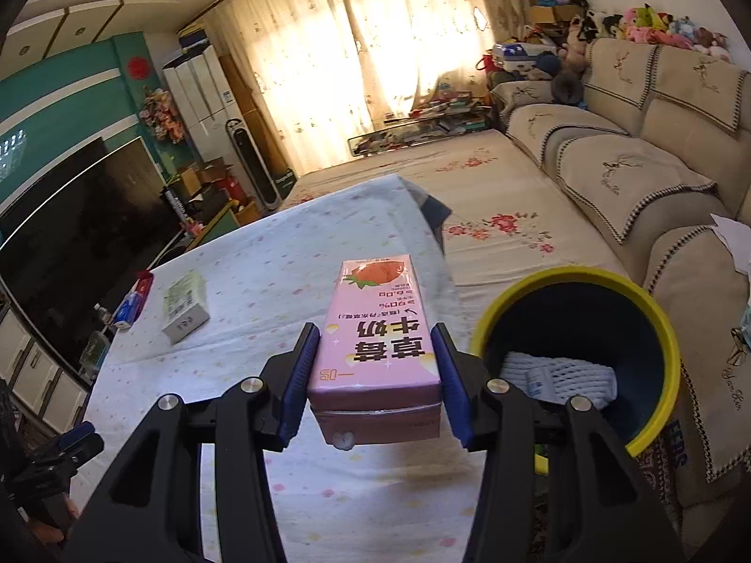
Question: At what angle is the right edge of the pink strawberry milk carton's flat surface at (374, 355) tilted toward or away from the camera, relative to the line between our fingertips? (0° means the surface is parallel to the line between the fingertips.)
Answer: 4° toward the camera

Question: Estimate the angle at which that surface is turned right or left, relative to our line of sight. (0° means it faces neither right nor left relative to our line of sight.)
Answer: 6° left

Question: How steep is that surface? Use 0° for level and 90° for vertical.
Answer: 21°

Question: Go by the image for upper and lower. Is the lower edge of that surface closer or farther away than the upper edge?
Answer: closer

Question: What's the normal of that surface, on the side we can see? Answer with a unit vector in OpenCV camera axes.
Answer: [-0.07, -0.89, -0.44]

